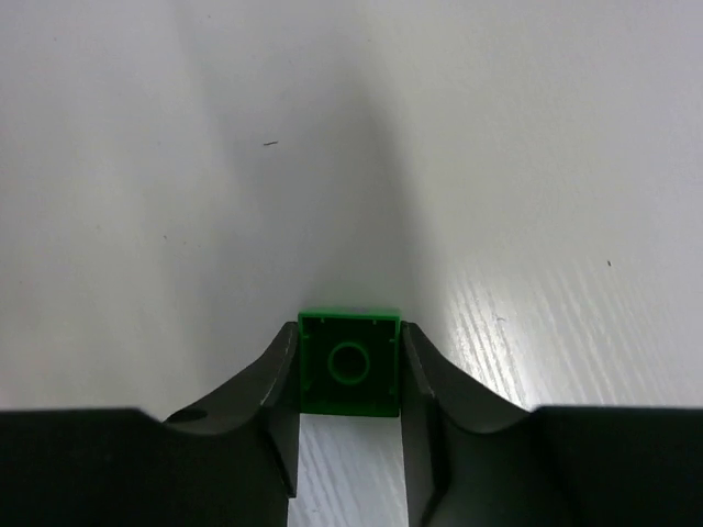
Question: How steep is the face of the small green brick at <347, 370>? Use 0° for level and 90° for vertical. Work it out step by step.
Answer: Normal (right, down, forward): x=-0.03, y=-0.04, z=-1.00
Up: x=-0.11, y=0.01, z=-0.99
Result: 5°.

